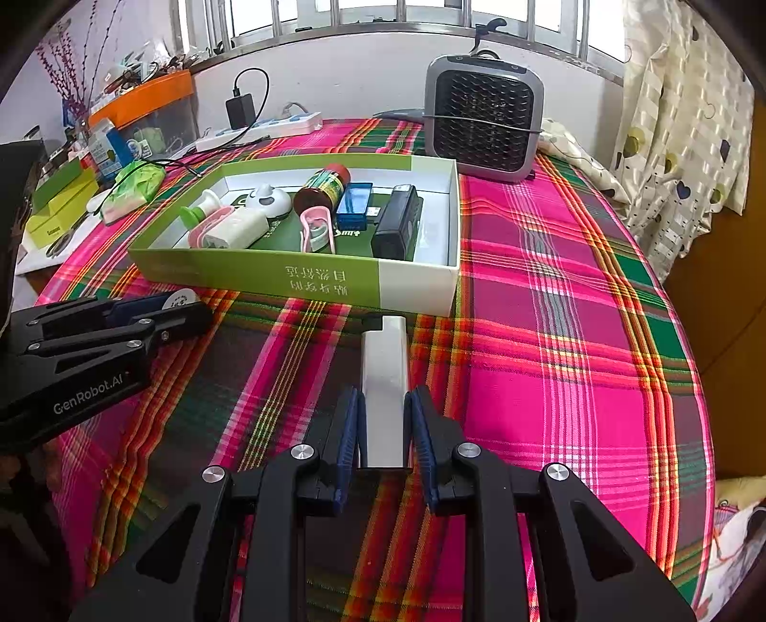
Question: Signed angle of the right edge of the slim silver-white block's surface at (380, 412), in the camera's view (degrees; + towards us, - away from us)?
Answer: 4

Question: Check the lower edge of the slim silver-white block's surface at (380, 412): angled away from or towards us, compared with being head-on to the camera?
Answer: towards us

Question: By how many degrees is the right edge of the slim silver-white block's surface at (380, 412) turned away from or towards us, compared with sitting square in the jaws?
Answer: towards us by 4°

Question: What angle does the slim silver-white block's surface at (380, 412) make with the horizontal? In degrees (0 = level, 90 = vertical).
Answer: 4°

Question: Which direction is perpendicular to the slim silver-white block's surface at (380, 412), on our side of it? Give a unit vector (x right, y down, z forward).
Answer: [-0.06, -0.60, -0.80]

